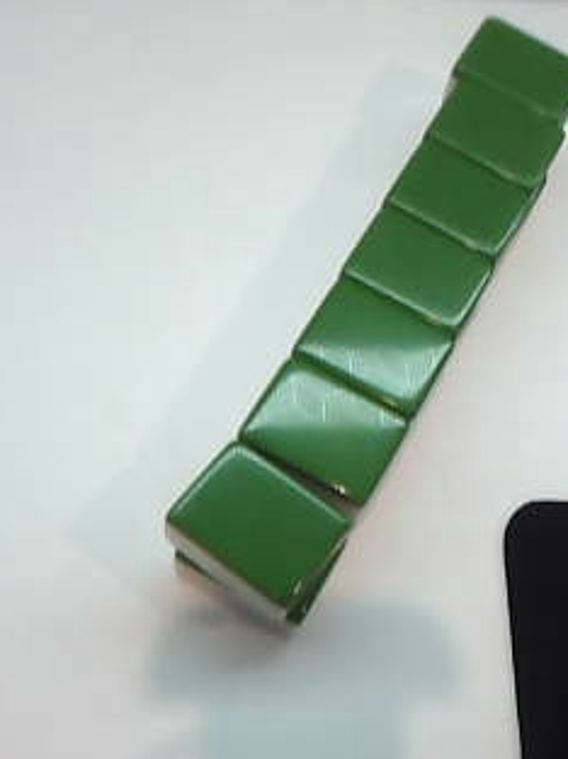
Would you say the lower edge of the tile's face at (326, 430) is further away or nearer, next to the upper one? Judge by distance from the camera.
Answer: Nearer.
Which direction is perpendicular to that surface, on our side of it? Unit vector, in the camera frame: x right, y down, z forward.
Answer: x=0.11, y=-0.44, z=-0.89
